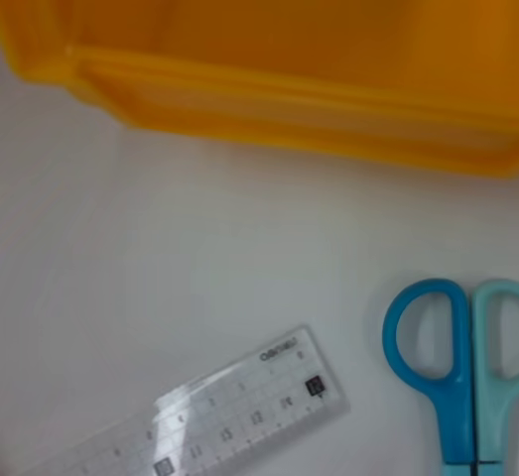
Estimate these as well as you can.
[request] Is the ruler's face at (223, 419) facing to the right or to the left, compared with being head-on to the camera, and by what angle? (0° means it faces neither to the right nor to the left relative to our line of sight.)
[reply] 9 degrees left.
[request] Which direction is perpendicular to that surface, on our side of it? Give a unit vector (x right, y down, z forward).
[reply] x=-0.10, y=-0.15, z=-0.98
